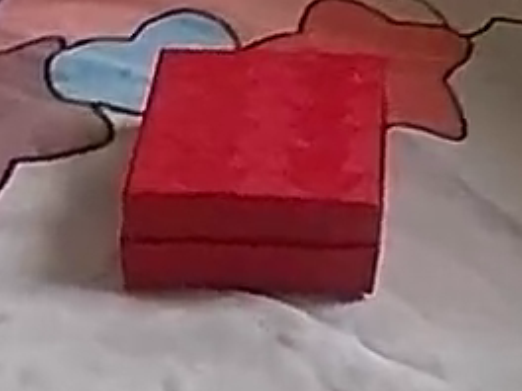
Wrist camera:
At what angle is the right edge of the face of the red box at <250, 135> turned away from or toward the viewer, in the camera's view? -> 0 degrees
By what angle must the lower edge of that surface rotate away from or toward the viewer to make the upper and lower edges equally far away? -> turn it away from the viewer by 48 degrees
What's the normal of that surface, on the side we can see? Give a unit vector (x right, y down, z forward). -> x=0.00, y=-0.71, z=-0.70
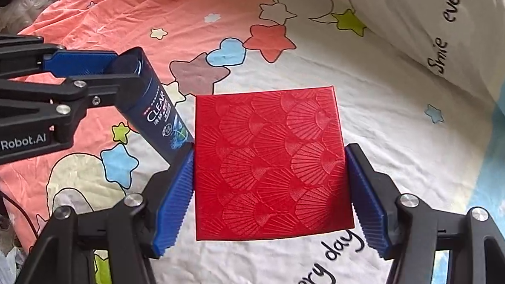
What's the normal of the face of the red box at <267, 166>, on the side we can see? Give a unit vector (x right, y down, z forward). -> x=-0.07, y=-0.19, z=-0.98
